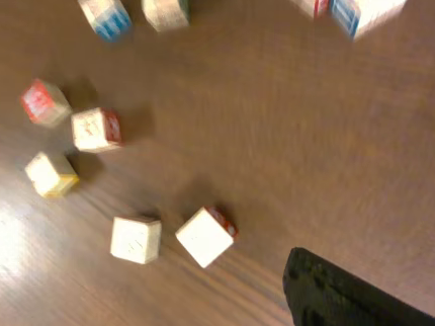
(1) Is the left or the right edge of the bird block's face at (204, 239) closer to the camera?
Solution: the right edge
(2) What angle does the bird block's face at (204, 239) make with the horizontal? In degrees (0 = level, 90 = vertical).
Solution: 3 degrees
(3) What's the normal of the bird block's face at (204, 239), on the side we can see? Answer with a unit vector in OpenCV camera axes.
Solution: [-0.16, -0.03, -0.99]
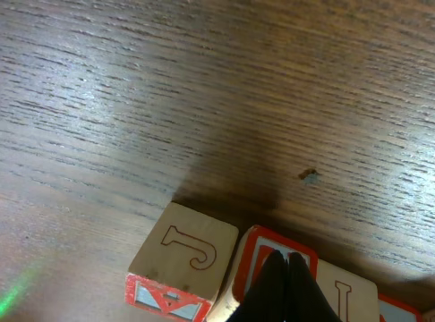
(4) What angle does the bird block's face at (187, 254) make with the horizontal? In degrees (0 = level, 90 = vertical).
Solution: 85 degrees
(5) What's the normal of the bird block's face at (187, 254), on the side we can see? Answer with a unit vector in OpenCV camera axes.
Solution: [0.16, -0.62, -0.77]
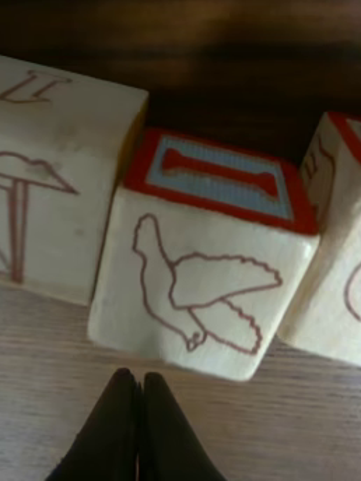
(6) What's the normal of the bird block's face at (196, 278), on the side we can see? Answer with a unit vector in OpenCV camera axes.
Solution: [-0.08, 0.51, -0.86]
